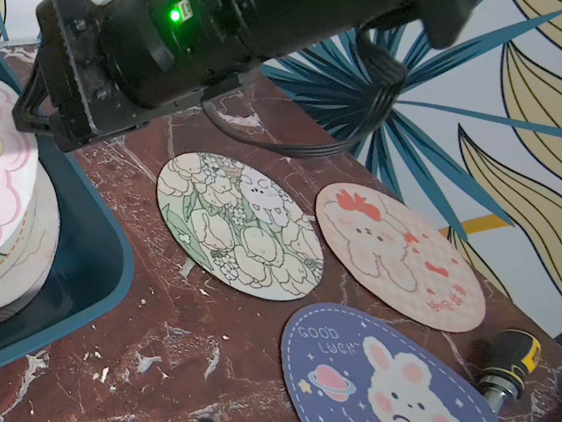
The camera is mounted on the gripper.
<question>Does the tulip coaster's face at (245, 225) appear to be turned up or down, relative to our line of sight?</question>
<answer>up</answer>
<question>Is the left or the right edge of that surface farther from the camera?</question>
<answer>the right edge</answer>
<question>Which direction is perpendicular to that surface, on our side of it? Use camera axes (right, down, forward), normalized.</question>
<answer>[0.60, -0.59, -0.53]</answer>
